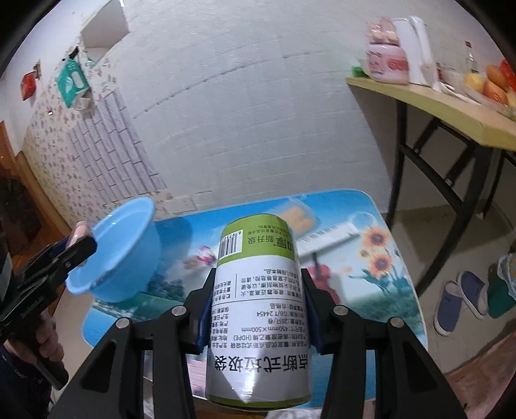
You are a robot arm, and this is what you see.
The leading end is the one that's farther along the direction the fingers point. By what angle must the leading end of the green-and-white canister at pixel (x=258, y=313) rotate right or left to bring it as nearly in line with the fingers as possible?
0 deg
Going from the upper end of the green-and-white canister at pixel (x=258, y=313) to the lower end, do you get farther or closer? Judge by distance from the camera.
closer
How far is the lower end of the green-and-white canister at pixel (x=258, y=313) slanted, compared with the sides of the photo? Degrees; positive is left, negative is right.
0
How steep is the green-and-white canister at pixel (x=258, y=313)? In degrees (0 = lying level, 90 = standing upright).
10 deg
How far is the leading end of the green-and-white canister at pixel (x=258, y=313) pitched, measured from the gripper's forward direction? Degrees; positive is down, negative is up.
-35
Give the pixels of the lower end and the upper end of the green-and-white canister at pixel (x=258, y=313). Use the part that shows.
(x=257, y=409) and (x=259, y=214)
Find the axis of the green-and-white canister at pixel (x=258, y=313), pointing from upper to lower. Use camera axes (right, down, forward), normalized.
(-0.01, 0.73, -0.69)
